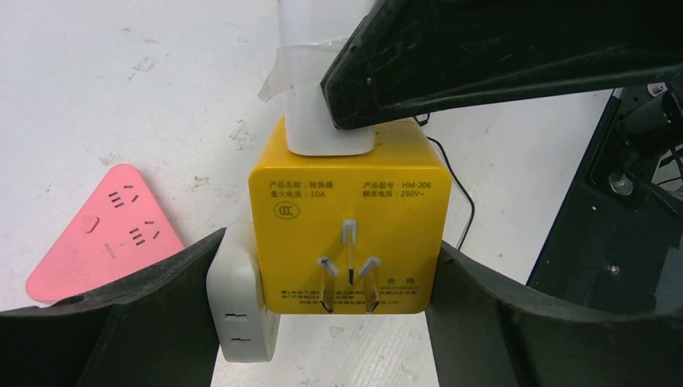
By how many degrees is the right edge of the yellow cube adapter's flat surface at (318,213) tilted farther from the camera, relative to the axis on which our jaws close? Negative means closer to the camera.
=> 3
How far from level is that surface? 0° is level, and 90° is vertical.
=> 45°
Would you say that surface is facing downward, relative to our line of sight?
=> Yes
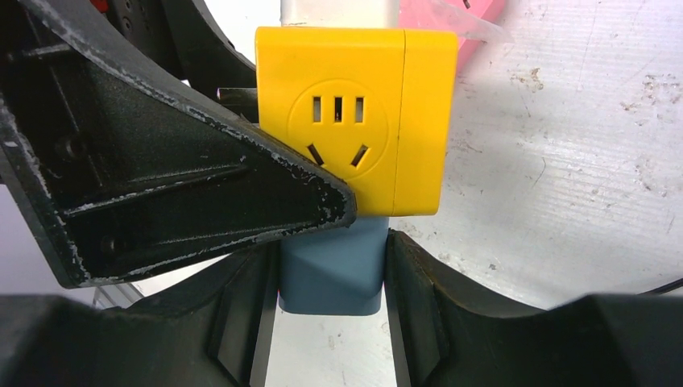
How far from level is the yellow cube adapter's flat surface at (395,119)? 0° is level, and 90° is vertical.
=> 43°
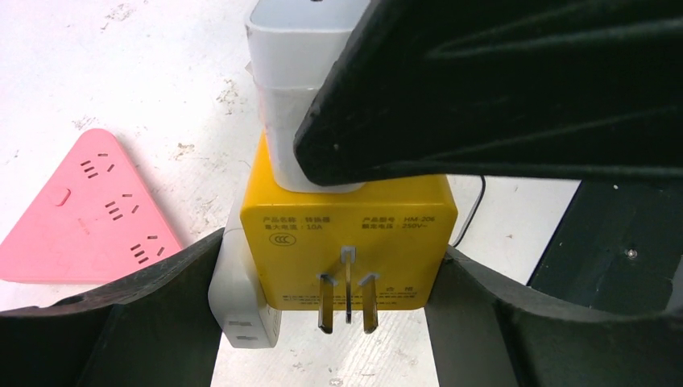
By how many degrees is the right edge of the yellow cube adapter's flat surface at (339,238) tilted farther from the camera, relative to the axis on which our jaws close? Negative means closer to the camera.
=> 2
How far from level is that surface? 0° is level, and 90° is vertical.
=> 50°
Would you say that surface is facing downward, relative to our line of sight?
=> Yes
